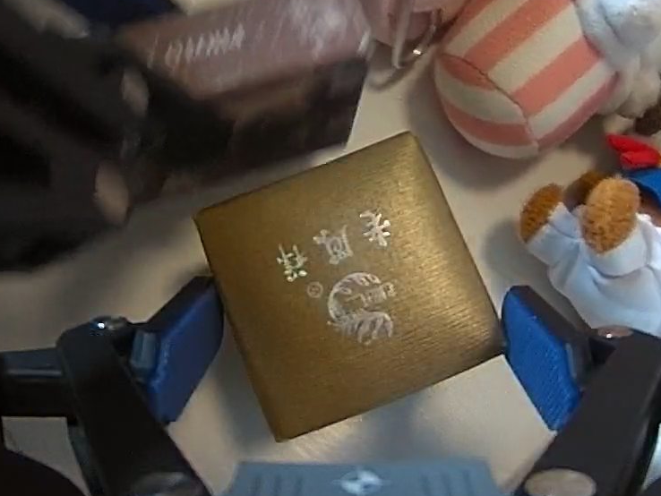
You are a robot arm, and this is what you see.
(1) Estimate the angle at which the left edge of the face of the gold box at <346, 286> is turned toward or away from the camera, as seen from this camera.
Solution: Toward by 1°.
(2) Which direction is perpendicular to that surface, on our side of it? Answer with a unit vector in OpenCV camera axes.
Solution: x=0.00, y=-0.14, z=-0.99
